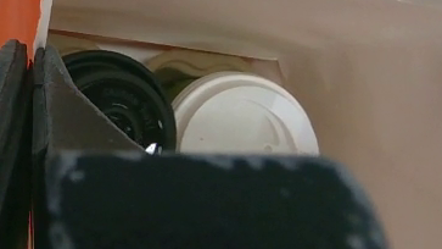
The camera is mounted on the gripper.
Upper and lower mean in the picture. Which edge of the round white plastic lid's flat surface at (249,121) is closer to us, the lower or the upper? The upper edge
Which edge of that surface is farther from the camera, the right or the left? The right edge
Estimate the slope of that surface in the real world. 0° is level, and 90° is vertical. 4°
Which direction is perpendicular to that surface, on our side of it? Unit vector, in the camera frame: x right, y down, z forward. [0.45, 0.15, -0.88]
